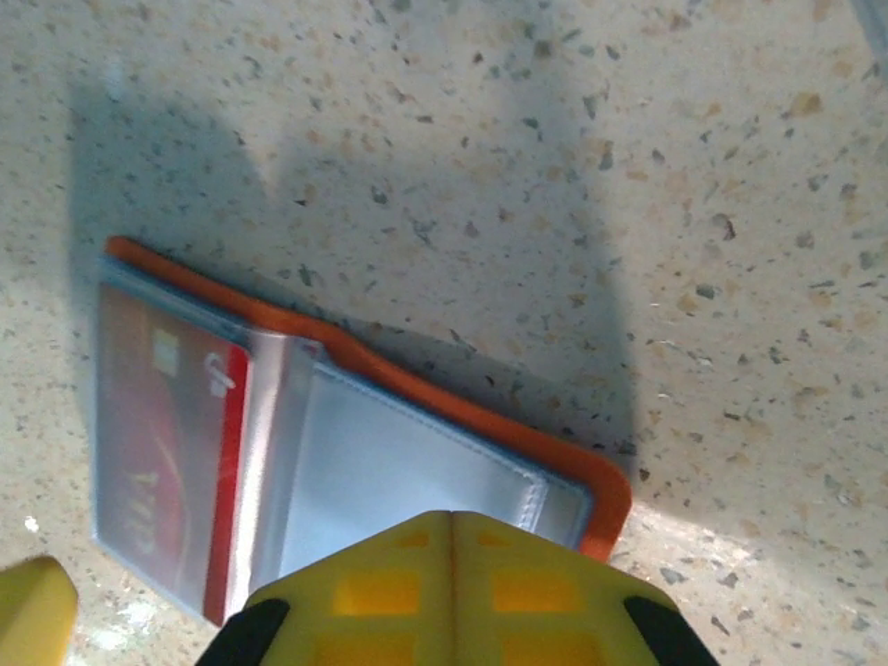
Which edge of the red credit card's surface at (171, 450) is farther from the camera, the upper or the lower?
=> Lower
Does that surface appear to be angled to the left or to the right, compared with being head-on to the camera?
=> Left
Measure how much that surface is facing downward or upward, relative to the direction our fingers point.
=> 12 deg up
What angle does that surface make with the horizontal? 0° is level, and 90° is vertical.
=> 1 deg
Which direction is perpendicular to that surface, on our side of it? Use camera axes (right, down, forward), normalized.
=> [-0.44, 0.21, -0.87]
